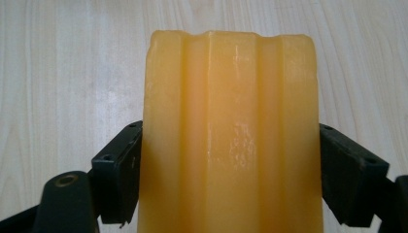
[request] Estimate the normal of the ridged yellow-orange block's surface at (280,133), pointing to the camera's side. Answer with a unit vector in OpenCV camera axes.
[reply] [-0.01, -0.13, -0.99]
